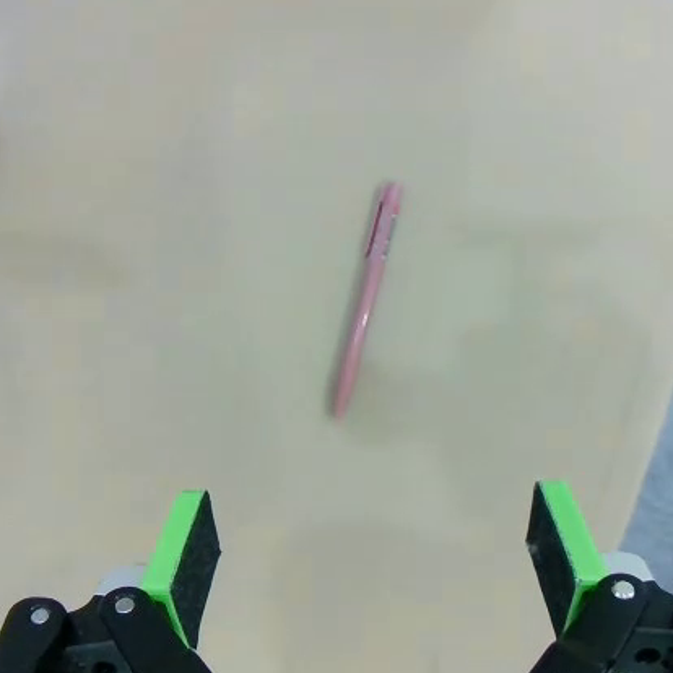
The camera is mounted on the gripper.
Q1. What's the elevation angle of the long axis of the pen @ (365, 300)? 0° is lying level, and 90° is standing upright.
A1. 1 deg

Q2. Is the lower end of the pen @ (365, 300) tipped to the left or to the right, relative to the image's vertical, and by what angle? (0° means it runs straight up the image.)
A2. left by 13 deg

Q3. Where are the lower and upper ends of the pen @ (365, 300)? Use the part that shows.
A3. (337, 417) and (394, 182)

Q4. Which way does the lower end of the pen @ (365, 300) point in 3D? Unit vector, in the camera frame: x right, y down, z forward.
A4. (-0.23, 0.97, 0.10)

